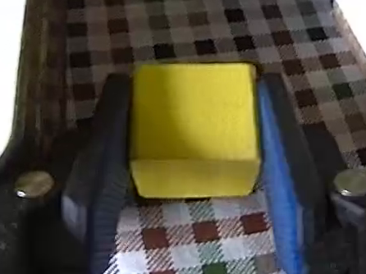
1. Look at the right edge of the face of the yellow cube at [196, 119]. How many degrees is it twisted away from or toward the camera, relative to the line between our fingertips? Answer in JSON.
{"direction": "away", "degrees": 1}
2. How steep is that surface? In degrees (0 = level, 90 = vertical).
13°
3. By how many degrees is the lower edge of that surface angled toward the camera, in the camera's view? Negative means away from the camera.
14
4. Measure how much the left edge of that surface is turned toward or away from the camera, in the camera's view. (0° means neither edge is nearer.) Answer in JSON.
{"direction": "toward", "degrees": 2}
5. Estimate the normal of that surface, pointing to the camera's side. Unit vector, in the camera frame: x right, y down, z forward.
(0.01, -0.21, -0.98)
